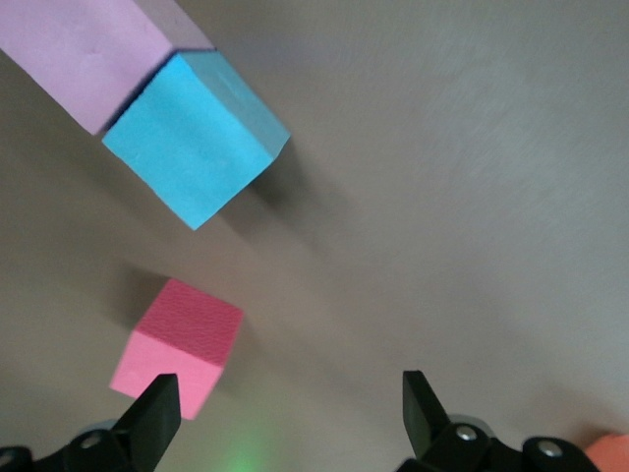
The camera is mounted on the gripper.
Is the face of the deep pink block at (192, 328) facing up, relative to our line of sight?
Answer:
Yes
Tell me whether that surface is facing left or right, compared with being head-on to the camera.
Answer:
Right
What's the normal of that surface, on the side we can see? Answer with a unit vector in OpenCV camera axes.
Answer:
(0.41, -0.82, -0.40)
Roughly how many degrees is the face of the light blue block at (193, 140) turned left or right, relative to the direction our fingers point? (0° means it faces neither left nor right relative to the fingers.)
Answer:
4 deg left
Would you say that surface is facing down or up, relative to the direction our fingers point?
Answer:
Down
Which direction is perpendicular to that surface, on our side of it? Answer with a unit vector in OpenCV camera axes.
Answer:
(-0.06, 0.44, -0.90)
